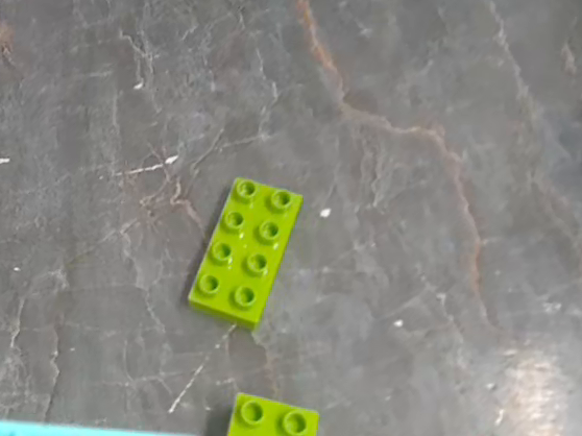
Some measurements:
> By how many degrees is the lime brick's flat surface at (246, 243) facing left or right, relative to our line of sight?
2 deg right
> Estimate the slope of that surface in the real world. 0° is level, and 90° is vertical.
1 deg
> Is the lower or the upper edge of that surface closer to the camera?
Lower
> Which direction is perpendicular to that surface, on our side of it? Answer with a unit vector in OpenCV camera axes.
[0.07, -0.50, -0.86]
